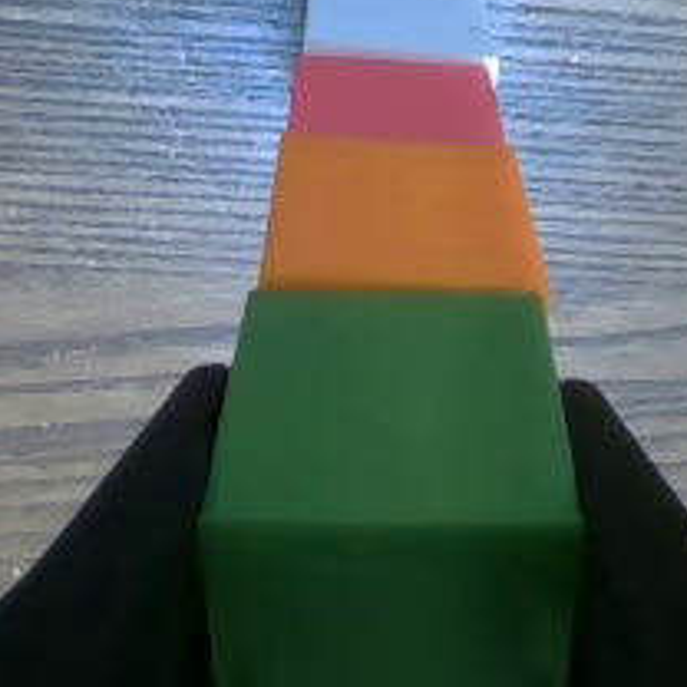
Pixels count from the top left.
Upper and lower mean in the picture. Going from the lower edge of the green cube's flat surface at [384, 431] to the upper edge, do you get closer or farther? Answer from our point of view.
farther
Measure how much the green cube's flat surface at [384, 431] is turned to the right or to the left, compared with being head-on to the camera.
3 degrees right
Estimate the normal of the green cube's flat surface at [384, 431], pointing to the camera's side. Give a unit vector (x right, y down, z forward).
(0.01, -0.73, -0.69)
